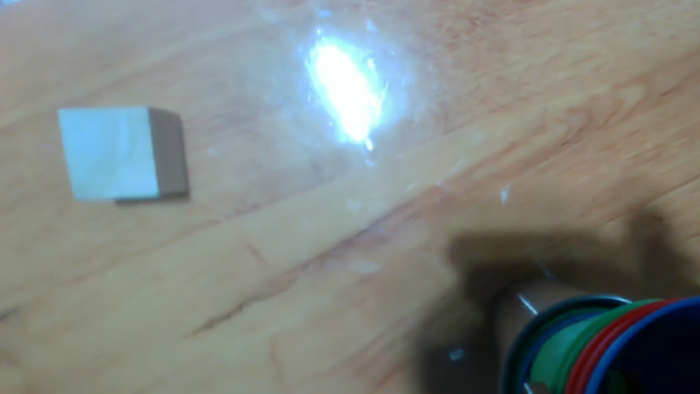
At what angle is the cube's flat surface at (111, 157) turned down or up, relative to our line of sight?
Down by 2°.
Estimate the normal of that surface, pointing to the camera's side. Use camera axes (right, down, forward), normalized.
[-0.07, 0.08, -0.99]
